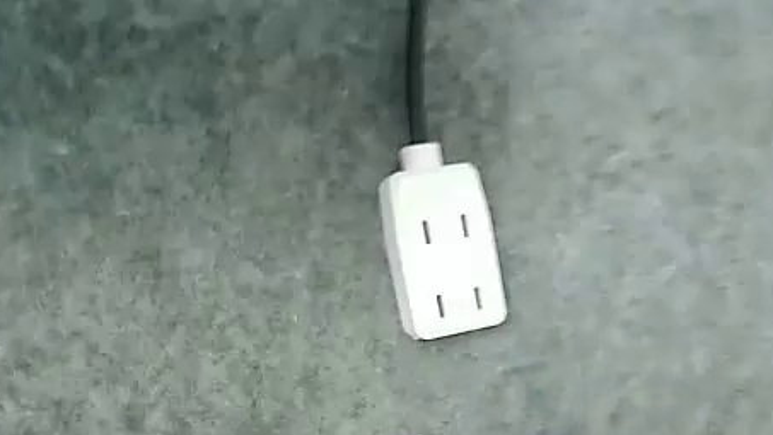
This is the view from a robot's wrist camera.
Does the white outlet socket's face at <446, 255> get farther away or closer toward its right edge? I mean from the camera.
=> farther away
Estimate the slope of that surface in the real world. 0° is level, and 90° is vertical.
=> 4 degrees
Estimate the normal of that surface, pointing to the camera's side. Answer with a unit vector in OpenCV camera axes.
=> [0.29, -0.05, -0.95]
